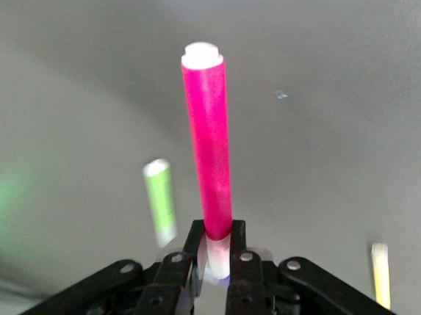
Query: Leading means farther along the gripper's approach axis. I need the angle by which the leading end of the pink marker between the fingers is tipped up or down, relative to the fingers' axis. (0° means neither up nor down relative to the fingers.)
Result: 59 degrees down
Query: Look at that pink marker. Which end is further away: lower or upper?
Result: the lower end
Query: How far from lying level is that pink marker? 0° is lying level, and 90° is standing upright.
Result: 3 degrees
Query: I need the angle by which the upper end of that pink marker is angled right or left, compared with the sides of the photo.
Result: 6 degrees left
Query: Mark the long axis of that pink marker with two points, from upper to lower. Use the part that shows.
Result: (198, 42) and (224, 277)
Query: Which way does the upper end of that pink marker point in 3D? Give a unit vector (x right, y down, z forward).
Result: x=-0.09, y=-0.78, z=-0.62
